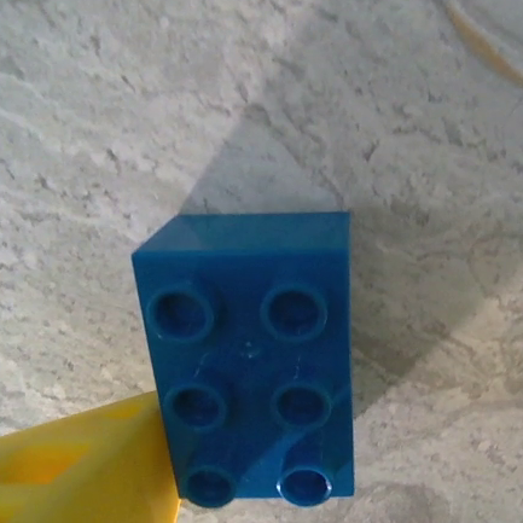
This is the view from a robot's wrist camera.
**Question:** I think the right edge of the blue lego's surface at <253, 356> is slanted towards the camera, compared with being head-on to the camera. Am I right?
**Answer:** yes

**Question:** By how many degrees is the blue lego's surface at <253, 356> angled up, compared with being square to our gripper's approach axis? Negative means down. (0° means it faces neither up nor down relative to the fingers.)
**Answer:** 6

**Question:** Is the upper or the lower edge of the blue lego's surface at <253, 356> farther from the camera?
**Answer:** lower

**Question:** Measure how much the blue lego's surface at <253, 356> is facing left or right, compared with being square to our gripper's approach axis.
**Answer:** right by 1°

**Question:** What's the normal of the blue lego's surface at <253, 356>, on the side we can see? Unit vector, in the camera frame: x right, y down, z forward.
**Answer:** (-0.18, 0.39, -0.90)

